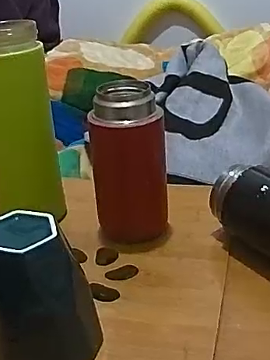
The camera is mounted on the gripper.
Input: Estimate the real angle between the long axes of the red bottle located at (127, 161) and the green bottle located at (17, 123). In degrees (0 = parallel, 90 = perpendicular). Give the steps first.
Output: Ends: upper (119, 80); lower (135, 242)
Axis, lower to upper (right, down, forward): [-0.08, -0.91, -0.40]
Other ends: upper (3, 21); lower (35, 224)
Other axis, lower to upper: [-0.07, -0.89, -0.46]
Result: 4°
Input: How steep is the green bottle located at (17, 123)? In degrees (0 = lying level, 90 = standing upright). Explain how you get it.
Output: Ends: upper (3, 21); lower (35, 224)
Axis, lower to upper (right, down, forward): [-0.07, -0.89, -0.46]
Up: [-0.05, -0.89, -0.46]
Result: 89°
